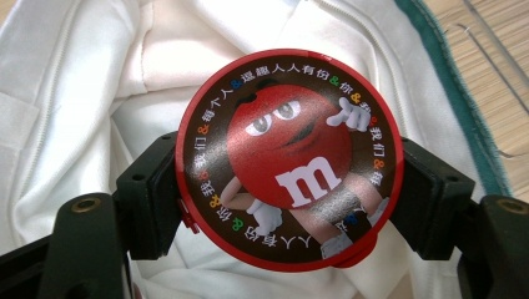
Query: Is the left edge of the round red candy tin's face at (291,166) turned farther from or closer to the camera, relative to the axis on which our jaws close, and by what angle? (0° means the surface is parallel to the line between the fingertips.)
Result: 0°
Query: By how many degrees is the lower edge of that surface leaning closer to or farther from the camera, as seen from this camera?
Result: 8° closer
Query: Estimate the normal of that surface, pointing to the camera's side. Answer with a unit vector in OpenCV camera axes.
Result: x=0.00, y=-0.19, z=-0.98
